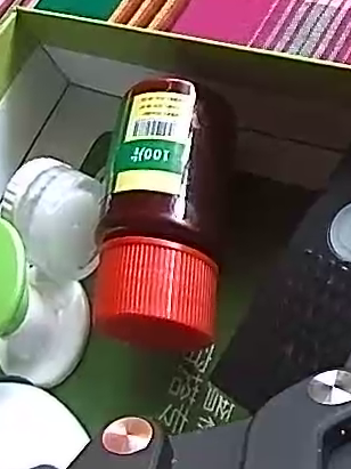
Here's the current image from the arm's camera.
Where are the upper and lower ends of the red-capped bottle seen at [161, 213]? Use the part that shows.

[178, 78] and [153, 348]

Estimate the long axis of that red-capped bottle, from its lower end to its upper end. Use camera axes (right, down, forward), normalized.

[0.10, -0.93, 0.34]

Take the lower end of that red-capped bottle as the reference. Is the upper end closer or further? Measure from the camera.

Further

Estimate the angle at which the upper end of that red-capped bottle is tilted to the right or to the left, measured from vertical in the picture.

5° to the right

